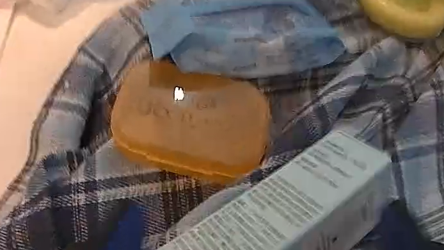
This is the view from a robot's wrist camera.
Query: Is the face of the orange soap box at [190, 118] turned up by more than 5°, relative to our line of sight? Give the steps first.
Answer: Normal (right, down, forward): x=0.13, y=-0.45, z=-0.88
Result: Yes.
